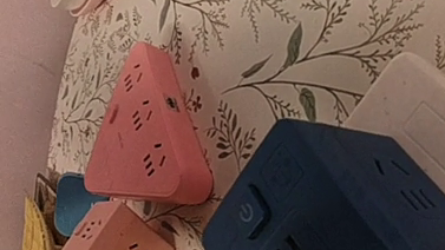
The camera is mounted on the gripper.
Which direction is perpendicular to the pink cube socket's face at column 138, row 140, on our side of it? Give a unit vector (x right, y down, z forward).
[-0.67, -0.26, -0.70]
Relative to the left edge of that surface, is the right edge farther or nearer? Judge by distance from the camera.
Nearer
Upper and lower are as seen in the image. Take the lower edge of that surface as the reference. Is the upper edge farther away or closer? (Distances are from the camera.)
Farther away
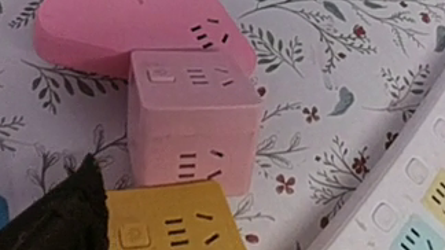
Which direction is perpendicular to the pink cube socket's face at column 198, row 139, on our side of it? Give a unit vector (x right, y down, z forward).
[0.27, 0.54, -0.79]
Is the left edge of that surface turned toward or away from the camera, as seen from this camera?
Toward the camera
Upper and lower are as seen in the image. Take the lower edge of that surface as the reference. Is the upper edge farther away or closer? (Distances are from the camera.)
Closer
